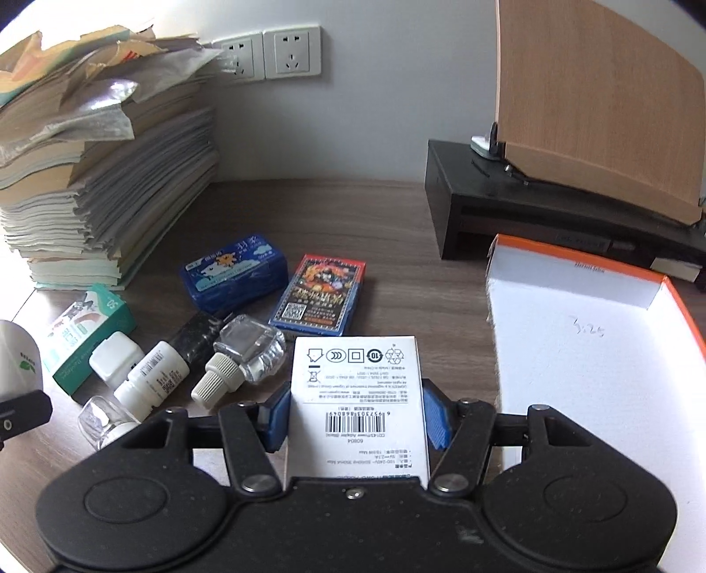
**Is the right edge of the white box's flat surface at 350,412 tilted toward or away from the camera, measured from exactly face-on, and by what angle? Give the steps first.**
Normal (right, down, forward): (0.00, -0.65, -0.76)
Result: 0 degrees

